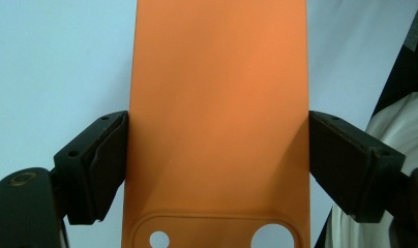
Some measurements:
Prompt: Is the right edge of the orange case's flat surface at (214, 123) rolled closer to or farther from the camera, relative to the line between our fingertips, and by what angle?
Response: 1° farther from the camera.

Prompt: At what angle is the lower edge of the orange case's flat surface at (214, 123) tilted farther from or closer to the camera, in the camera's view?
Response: 6° closer to the camera.

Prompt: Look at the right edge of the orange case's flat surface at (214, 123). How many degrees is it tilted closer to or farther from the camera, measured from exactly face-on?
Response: 4° farther from the camera.

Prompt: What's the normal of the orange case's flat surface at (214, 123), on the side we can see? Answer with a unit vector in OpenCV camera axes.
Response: [0.05, -0.10, -0.99]

